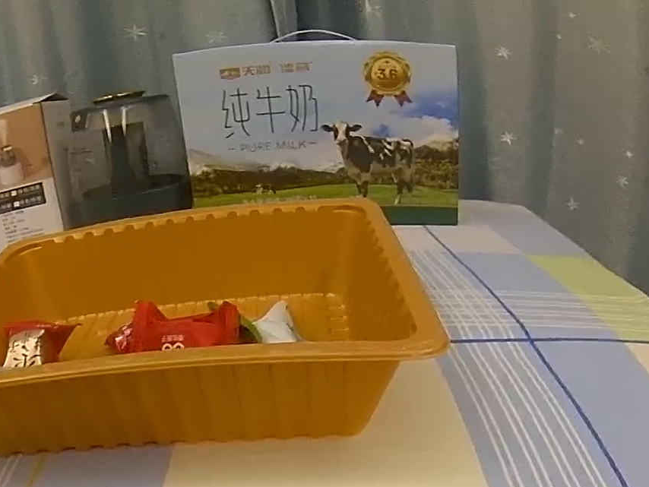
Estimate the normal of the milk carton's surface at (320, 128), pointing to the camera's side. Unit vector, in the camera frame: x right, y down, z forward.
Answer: x=0.10, y=0.26, z=-0.96
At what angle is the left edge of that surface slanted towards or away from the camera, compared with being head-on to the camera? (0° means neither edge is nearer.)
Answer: 5 degrees towards.
